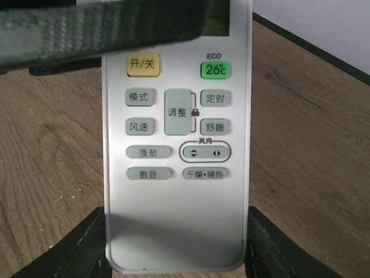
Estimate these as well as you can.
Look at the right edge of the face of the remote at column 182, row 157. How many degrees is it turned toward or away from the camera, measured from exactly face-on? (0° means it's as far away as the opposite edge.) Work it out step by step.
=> Normal (right, down, forward): [0.05, 0.07, -1.00]
Result: 3° away from the camera
